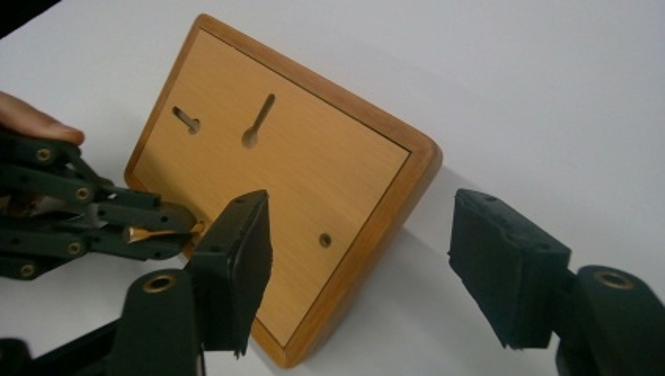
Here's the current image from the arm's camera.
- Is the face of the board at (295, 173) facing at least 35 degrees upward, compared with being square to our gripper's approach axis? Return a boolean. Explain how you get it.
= Normal (right, down, forward): x=-0.47, y=-0.05, z=-0.88
Fingers: x=-0.01, y=-0.29, z=0.96
Result: False
